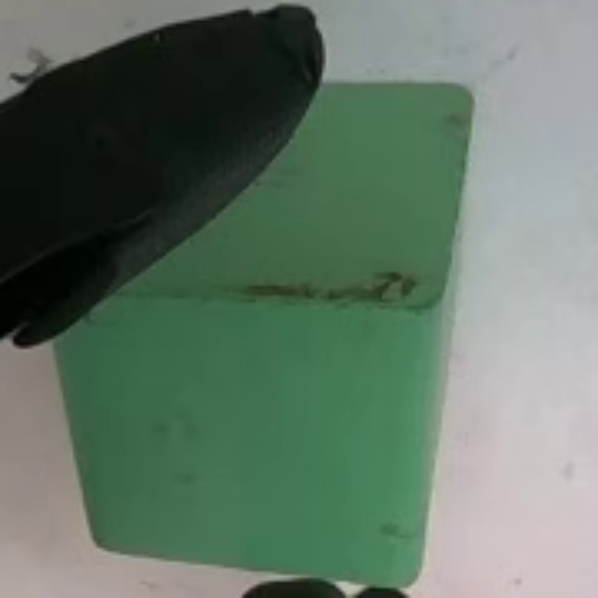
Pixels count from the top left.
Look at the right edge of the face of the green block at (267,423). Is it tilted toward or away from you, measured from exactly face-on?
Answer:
toward
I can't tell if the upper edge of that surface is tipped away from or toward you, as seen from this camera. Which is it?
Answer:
toward
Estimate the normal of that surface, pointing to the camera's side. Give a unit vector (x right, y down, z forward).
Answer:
x=-0.19, y=0.56, z=-0.80
